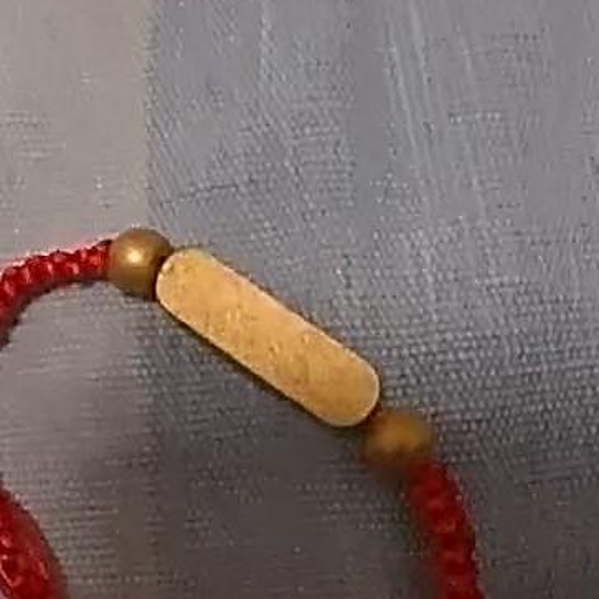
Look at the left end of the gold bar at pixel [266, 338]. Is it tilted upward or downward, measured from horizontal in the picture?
upward
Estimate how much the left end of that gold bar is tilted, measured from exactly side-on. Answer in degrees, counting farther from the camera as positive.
11
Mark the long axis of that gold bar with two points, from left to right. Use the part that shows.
[160, 264] and [373, 411]
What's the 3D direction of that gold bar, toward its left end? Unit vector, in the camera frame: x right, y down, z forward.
[-0.81, -0.55, 0.19]
